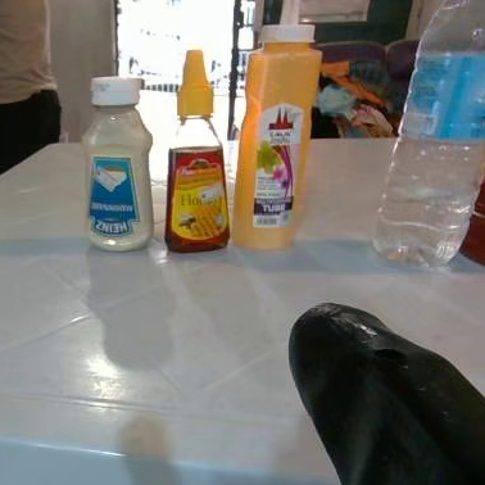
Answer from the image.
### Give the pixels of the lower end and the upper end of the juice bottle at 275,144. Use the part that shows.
262,249 and 288,25

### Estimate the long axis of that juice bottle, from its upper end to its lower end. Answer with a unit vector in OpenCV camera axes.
(-0.08, 0.95, 0.30)

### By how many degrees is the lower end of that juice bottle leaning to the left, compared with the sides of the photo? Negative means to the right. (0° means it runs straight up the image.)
7

